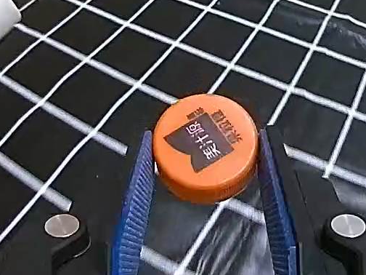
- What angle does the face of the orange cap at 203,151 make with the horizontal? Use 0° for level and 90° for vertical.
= 7°
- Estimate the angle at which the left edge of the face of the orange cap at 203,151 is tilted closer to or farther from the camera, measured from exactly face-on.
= 4° closer
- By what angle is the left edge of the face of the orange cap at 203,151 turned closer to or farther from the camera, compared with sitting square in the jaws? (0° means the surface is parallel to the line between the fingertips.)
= 5° closer
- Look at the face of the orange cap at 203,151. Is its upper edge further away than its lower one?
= yes
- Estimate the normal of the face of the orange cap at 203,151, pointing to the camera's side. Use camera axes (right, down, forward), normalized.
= [0.03, -0.50, -0.87]
